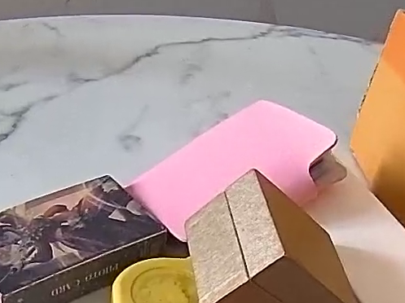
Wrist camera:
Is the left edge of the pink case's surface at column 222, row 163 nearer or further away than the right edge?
Further away

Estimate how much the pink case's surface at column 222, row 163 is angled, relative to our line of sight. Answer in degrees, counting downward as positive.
-52

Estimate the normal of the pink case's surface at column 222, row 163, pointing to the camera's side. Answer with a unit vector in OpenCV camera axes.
[-0.28, -0.77, -0.57]

